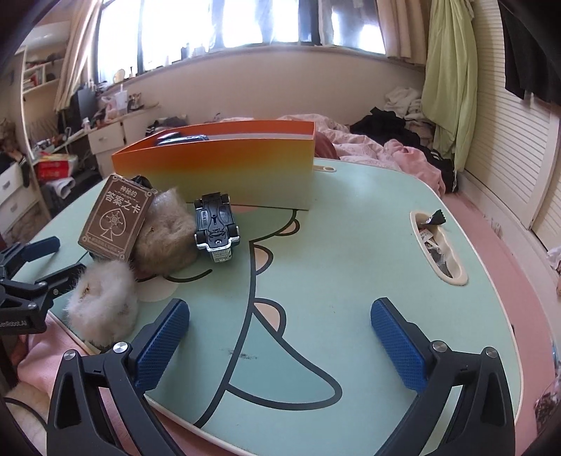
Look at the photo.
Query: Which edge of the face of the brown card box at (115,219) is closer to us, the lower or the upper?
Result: lower
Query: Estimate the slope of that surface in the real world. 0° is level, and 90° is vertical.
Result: 39°
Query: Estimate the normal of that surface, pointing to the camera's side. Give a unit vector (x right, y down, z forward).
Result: x=0.49, y=-0.41, z=-0.77
